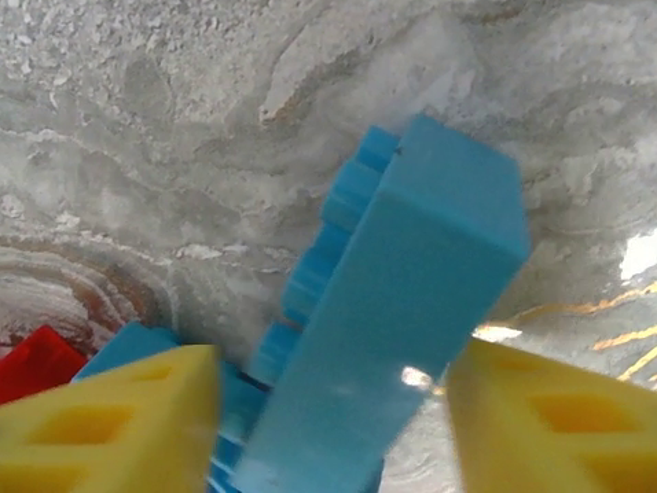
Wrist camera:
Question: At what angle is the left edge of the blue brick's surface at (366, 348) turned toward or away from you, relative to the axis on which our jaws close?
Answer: away by 15 degrees

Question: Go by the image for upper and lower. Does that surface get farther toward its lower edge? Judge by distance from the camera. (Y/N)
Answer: Y

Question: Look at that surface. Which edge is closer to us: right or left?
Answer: right

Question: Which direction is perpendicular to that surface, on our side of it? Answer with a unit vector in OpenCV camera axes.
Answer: (-0.25, 0.53, -0.81)

